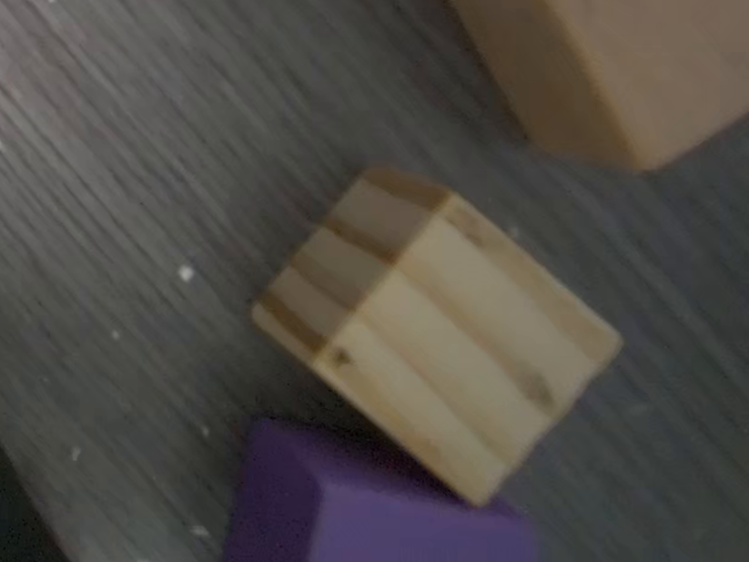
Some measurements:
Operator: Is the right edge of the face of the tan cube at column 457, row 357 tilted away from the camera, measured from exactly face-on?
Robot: yes
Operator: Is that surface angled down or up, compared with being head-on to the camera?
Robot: down
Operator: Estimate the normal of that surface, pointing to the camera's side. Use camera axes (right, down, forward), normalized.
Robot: (0.58, 0.35, -0.74)
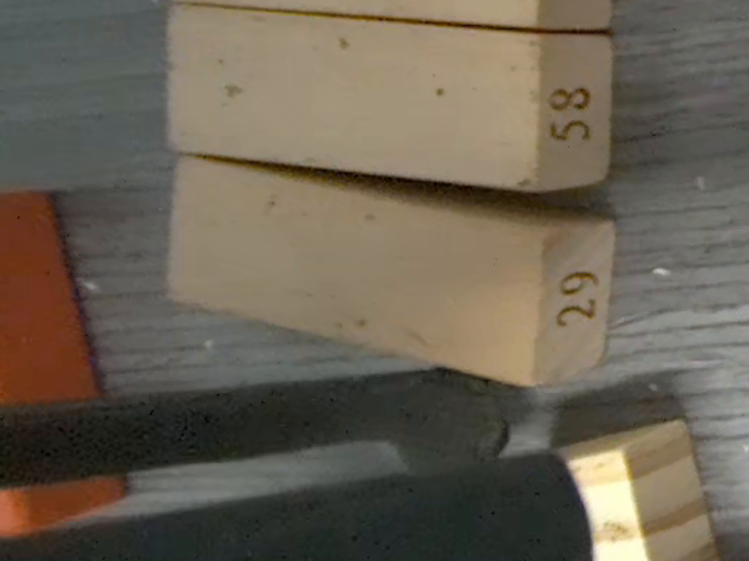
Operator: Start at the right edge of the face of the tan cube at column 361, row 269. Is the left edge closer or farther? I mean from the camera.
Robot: farther
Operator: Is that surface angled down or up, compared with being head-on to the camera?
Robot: down
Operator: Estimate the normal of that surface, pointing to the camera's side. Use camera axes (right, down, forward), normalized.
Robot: (-0.80, 0.16, -0.58)
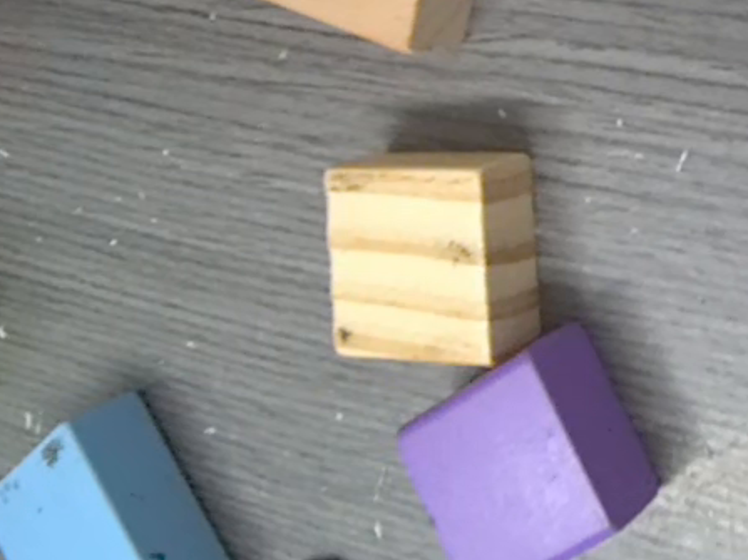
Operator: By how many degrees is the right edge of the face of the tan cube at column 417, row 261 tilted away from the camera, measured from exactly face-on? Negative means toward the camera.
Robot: -39
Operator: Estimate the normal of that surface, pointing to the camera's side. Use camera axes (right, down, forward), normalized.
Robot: (-0.64, 0.22, -0.74)
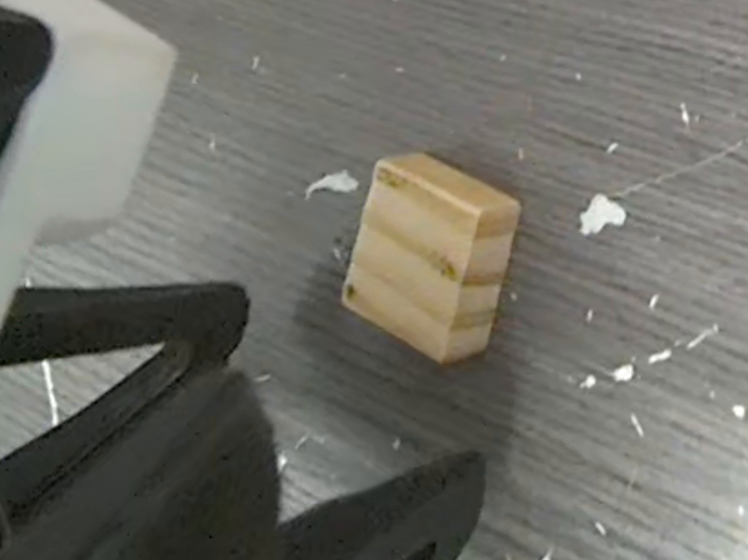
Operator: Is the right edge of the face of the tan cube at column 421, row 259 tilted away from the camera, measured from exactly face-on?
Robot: no
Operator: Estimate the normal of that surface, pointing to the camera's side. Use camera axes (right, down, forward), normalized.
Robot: (-0.69, 0.11, -0.72)
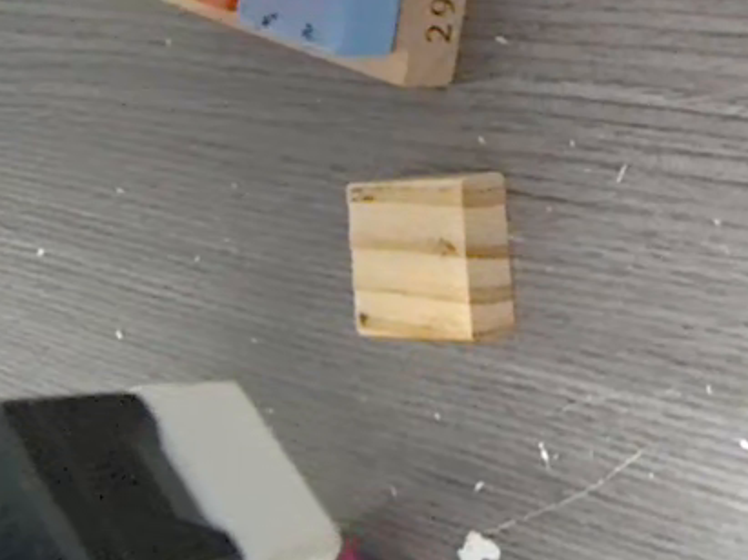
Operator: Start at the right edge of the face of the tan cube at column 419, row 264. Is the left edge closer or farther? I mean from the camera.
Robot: farther
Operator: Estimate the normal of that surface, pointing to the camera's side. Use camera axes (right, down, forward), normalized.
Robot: (-0.69, 0.15, -0.71)
